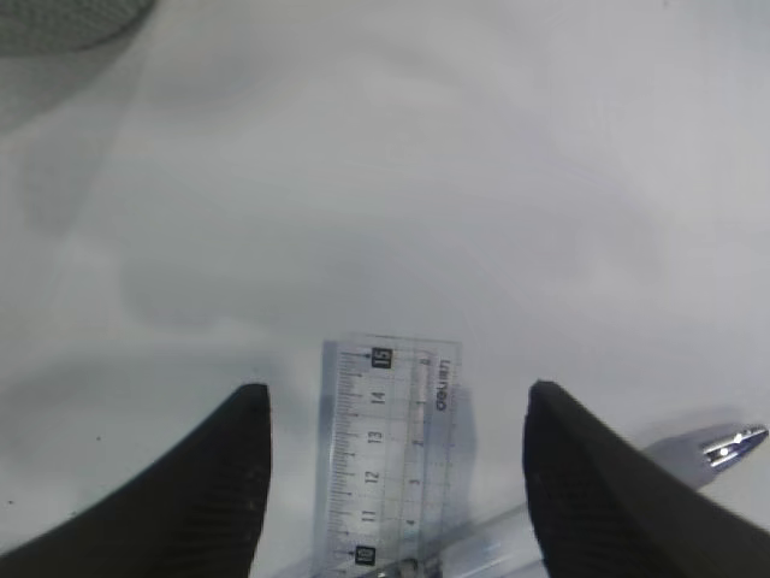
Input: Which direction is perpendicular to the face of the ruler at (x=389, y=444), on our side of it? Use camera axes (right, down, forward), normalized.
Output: x=-0.15, y=-0.02, z=-0.99
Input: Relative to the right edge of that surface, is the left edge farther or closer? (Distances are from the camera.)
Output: farther
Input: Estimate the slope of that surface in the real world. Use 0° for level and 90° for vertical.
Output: 0 deg
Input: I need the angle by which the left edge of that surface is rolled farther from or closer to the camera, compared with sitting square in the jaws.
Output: 9 deg farther from the camera
